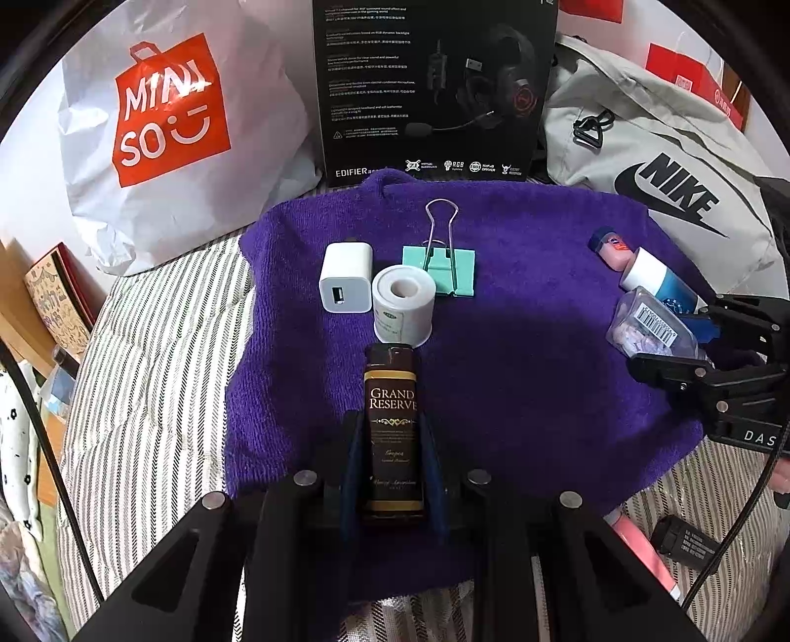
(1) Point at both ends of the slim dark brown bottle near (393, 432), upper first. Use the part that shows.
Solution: (389, 342) and (397, 521)
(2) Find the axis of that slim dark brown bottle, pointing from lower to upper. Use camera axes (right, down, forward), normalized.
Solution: (-0.05, -0.77, 0.64)
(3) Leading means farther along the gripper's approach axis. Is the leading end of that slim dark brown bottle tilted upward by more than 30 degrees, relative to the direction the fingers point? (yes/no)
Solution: Yes.
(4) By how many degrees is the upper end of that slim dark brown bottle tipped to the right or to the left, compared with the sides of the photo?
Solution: 3 degrees left.
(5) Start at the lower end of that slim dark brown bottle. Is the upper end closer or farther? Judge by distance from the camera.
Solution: Farther.
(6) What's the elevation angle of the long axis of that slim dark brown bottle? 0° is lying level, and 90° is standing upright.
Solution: 2 degrees.
